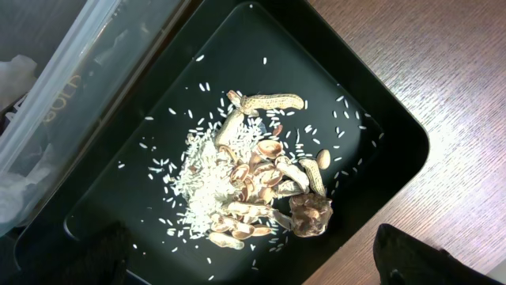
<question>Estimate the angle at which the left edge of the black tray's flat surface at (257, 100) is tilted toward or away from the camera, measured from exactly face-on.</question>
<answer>4 degrees toward</answer>
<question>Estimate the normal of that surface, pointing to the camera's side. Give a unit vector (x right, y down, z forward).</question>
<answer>x=0.06, y=0.22, z=-0.97</answer>
